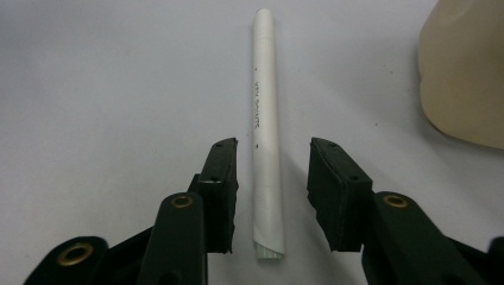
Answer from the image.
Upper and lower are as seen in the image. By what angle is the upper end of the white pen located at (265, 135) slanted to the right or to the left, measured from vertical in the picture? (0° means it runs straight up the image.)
1° left
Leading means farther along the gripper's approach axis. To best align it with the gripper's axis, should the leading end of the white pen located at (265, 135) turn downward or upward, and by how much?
turn it 45° down
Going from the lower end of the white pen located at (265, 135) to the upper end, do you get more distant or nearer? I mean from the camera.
more distant
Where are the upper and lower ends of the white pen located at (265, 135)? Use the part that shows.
(263, 8) and (268, 258)
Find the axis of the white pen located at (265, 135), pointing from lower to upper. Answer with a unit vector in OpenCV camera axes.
[0.01, -0.89, 0.45]
